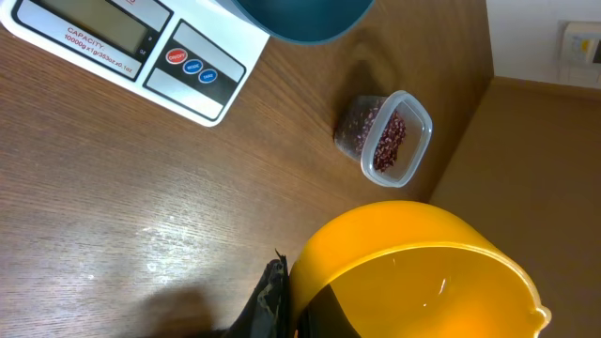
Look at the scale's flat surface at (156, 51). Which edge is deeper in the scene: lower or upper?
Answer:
The lower edge
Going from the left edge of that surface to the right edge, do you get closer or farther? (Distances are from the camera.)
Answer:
Farther
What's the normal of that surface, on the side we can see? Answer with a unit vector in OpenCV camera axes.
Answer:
(0.63, 0.46, -0.63)
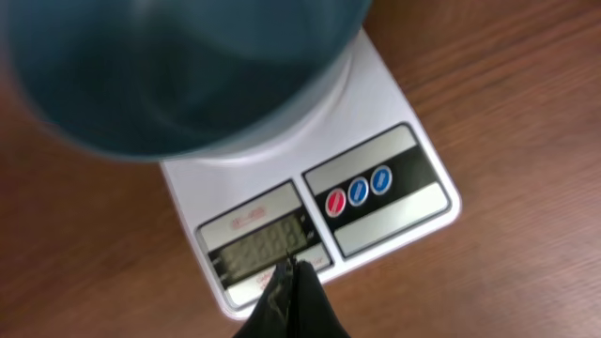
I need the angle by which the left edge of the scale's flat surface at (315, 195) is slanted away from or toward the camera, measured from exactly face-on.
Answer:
5° away from the camera
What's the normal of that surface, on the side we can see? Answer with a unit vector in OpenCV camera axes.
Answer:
(-0.14, -0.07, -0.99)
